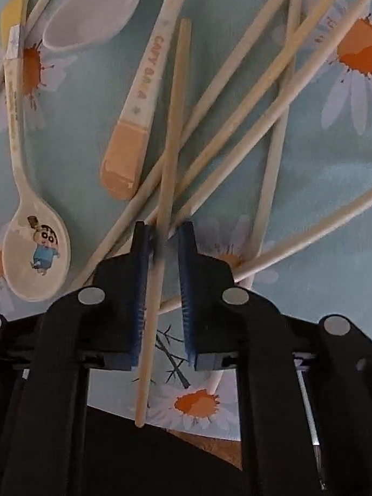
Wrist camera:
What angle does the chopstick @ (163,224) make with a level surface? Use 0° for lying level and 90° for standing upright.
0 deg

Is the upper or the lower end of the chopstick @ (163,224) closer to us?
upper

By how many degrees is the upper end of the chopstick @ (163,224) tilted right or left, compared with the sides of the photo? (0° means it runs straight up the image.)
6 deg right

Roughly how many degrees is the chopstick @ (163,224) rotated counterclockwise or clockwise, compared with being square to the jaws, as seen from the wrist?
6 deg clockwise

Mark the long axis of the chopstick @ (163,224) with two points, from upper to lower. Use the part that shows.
(185,19) and (138,426)

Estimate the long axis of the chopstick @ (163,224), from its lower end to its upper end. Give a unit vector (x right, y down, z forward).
[0.12, -0.94, -0.32]

